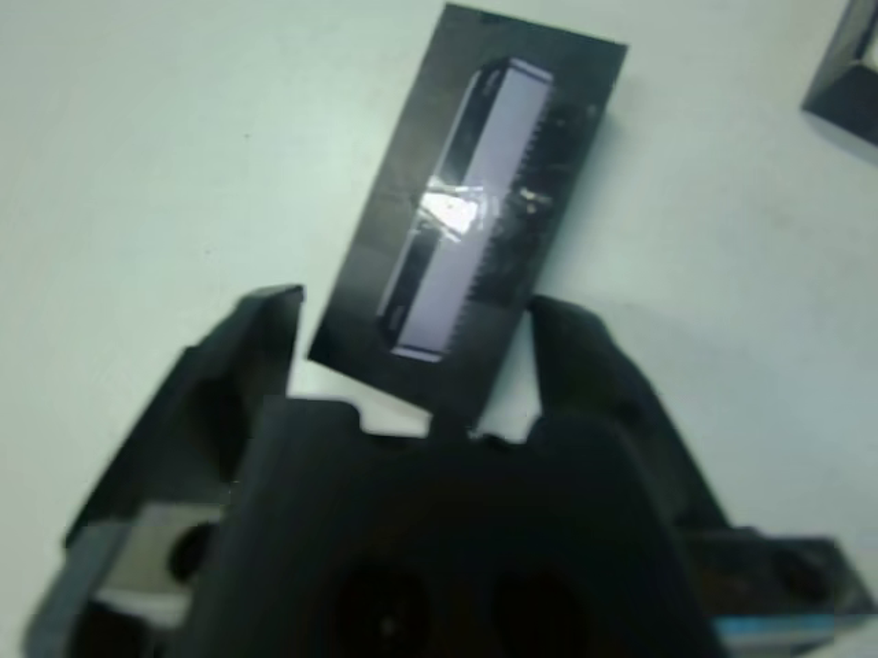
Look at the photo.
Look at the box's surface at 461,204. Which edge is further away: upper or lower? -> upper
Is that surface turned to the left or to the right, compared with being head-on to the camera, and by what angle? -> left by 4 degrees
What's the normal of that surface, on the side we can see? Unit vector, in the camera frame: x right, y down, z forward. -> x=-0.11, y=-0.07, z=-0.99
